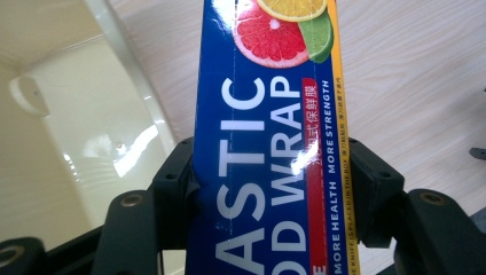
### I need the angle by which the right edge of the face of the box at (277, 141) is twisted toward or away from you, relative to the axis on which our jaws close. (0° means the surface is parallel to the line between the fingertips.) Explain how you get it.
Normal (right, down, forward): x=0.00, y=-0.25, z=-0.97
Line between the fingertips: x=1.00, y=0.00, z=0.00
Result: 0°

